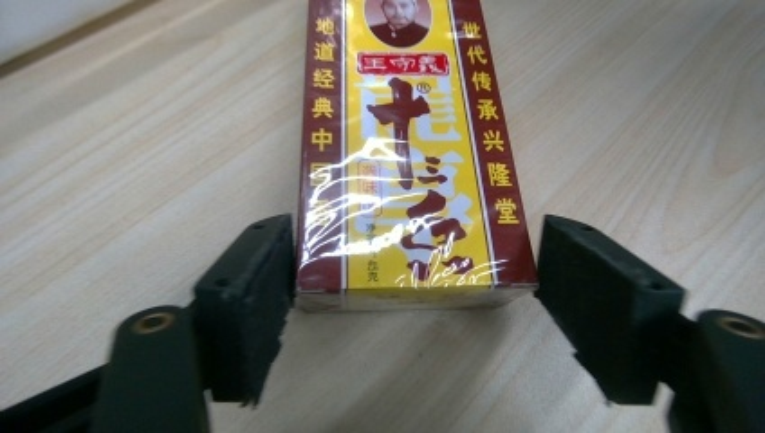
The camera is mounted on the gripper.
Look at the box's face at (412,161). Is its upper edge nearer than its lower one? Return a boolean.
False

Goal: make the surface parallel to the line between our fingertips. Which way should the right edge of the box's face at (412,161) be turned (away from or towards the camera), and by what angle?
Turn it towards the camera by 4°.

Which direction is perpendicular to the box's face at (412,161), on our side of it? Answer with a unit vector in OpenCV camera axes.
x=0.06, y=-0.40, z=-0.92

